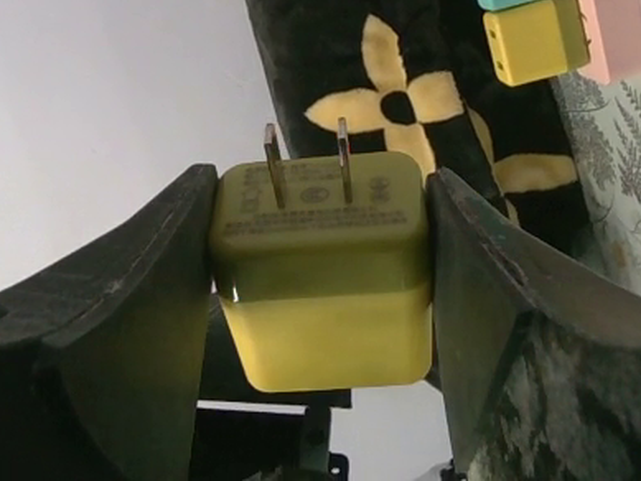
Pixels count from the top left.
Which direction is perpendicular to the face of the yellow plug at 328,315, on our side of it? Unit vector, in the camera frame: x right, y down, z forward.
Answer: (-0.03, 0.71, -0.70)
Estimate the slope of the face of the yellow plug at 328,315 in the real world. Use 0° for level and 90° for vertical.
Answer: 79 degrees
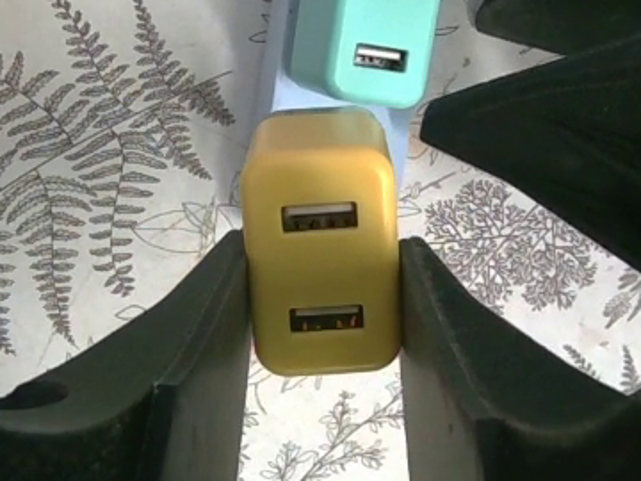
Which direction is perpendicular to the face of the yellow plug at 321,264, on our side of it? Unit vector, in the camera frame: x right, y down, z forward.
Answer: (-0.01, 0.34, -0.94)
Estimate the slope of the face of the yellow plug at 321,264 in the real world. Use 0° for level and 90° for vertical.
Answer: 16 degrees
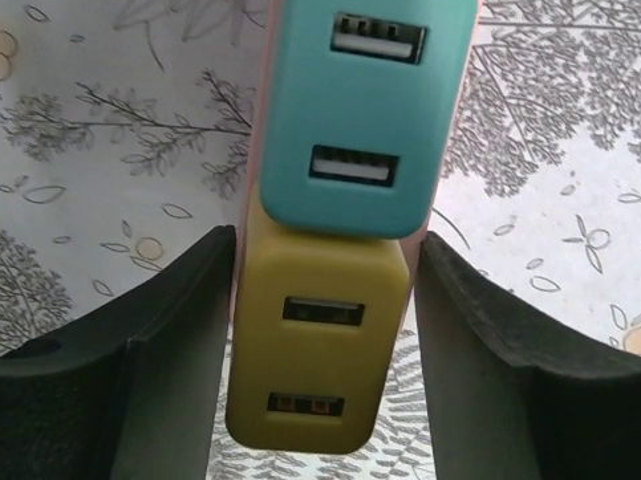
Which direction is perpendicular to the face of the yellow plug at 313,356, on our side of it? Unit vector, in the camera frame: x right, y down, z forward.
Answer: (0.06, 0.46, -0.89)
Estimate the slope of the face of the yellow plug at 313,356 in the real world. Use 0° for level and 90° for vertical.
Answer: 3 degrees
